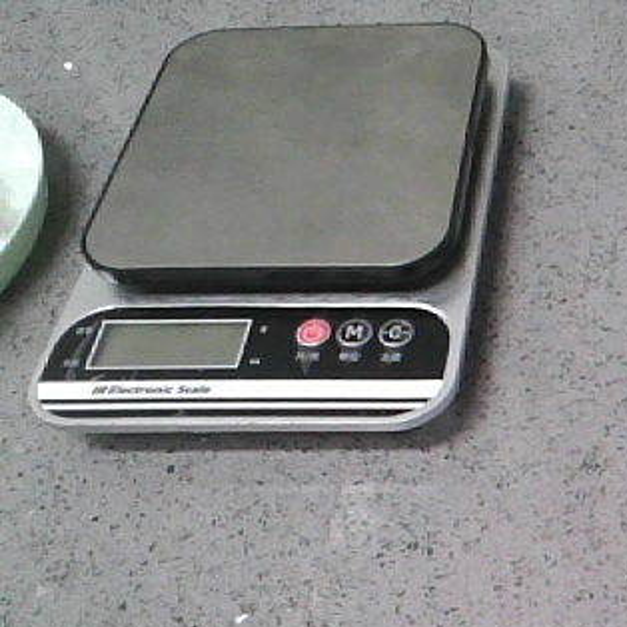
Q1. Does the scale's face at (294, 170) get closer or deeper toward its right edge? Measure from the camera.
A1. closer

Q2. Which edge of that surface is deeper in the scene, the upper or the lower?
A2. the upper edge

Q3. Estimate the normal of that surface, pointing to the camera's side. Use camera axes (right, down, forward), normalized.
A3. (-0.30, -0.65, -0.70)

